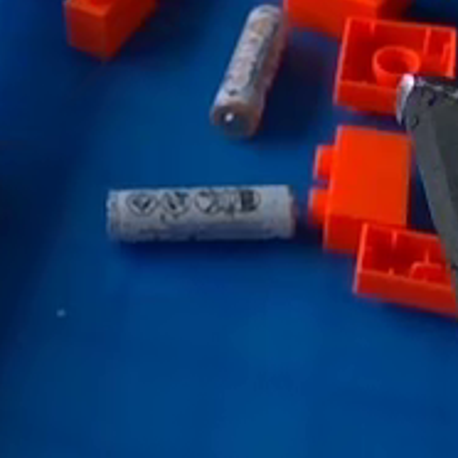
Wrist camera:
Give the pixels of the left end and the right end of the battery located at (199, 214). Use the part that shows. (107, 215) and (294, 212)
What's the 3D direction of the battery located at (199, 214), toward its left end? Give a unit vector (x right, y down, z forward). (-1.00, 0.03, 0.02)
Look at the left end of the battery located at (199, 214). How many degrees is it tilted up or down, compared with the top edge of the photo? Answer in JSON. {"direction": "down", "degrees": 1}
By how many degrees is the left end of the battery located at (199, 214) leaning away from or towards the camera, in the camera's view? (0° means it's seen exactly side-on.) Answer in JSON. {"direction": "away", "degrees": 3}
